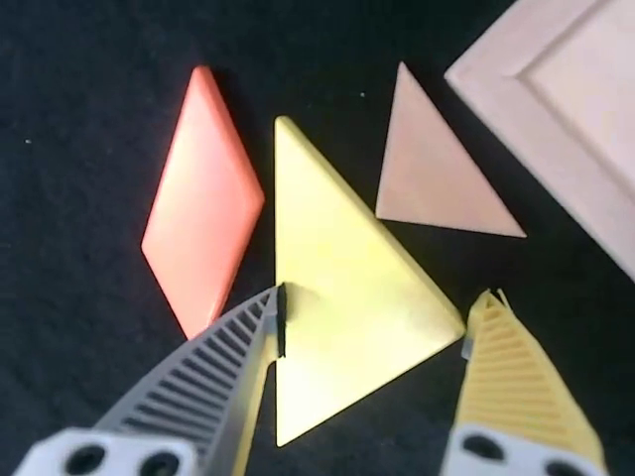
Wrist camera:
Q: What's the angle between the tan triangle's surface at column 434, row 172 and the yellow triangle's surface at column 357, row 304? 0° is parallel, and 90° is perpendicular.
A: 3°
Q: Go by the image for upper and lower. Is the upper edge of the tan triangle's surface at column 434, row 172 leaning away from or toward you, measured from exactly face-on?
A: toward me
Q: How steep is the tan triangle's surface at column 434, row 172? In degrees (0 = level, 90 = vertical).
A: 1°
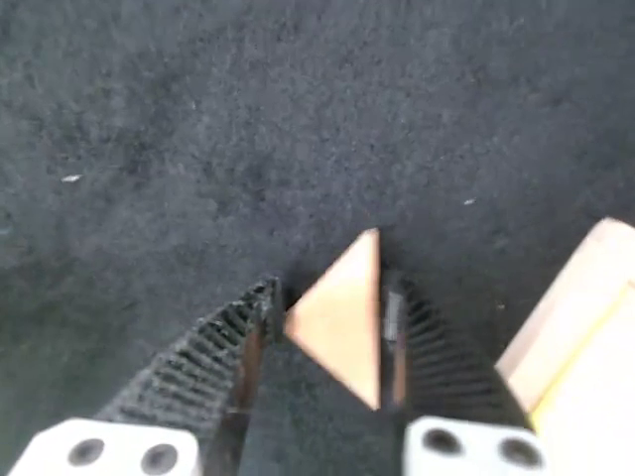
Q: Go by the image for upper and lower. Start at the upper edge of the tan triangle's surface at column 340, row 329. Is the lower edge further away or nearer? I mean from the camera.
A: further away
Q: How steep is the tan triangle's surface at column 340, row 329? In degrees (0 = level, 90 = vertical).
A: 4°
